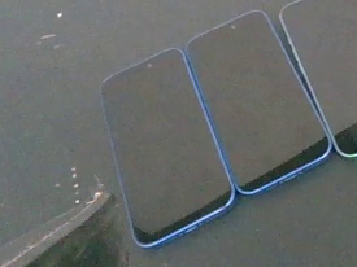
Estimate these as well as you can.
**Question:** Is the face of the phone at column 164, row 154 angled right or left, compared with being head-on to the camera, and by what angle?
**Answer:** 29 deg left.

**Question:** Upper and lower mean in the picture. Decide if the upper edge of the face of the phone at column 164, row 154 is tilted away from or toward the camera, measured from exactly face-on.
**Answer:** Away from the camera.

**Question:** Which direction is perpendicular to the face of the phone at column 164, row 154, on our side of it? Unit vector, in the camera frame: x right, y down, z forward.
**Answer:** [-0.42, -0.42, -0.80]

